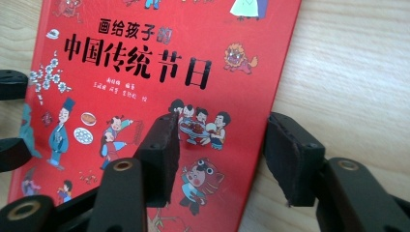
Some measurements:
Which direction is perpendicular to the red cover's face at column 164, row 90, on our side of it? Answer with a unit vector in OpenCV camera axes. [-0.31, 0.00, -0.95]
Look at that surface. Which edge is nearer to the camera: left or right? Right
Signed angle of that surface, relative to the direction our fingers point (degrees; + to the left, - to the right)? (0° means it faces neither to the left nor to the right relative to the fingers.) 19
